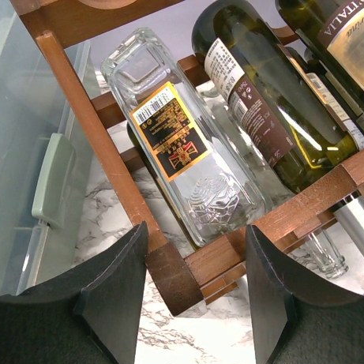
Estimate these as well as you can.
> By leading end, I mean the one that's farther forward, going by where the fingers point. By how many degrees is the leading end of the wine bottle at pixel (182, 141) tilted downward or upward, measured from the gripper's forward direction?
up by 26°
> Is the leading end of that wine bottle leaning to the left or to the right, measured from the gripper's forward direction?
left
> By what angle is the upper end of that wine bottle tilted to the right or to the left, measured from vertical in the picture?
left by 31°
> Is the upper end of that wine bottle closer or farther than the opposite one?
farther
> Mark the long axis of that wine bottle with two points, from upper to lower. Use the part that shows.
(121, 39) and (236, 230)
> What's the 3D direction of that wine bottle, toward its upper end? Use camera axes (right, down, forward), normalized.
x=-0.48, y=-0.83, z=0.28
